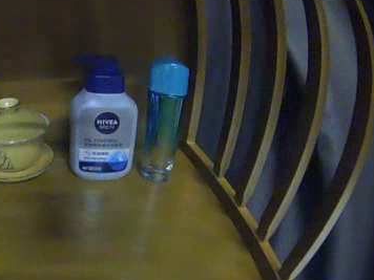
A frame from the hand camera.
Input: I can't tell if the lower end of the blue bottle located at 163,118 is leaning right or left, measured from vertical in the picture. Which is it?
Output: Left.
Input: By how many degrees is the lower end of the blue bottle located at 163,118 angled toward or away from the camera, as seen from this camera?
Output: 24° away.
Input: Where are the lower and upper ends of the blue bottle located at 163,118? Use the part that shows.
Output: 150,180 and 170,57
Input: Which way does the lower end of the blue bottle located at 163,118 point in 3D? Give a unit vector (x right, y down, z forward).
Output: (-0.24, 0.87, 0.43)
